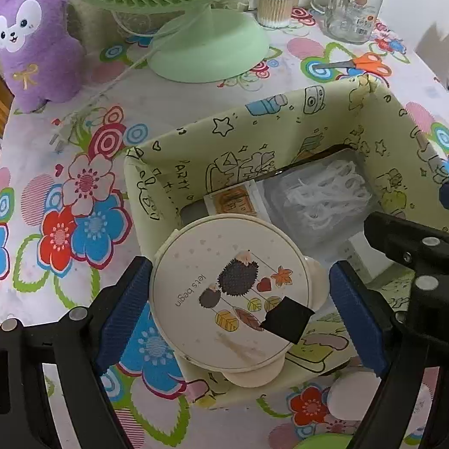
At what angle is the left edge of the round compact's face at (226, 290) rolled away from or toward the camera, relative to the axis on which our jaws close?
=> 1 degree toward the camera
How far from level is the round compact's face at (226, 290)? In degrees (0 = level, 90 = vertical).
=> 3 degrees
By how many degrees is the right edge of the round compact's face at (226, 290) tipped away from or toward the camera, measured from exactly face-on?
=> 1 degree toward the camera
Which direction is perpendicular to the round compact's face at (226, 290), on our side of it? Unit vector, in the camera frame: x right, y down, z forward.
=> [-0.02, -0.29, -0.96]
